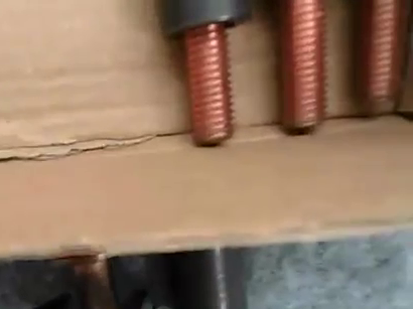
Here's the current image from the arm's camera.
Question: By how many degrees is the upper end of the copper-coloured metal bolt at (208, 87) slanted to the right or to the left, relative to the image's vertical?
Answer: 5° left.

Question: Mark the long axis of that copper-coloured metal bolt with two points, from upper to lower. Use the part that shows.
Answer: (202, 25) and (213, 145)

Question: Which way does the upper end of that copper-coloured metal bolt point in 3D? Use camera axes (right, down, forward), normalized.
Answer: (-0.11, -0.98, -0.16)

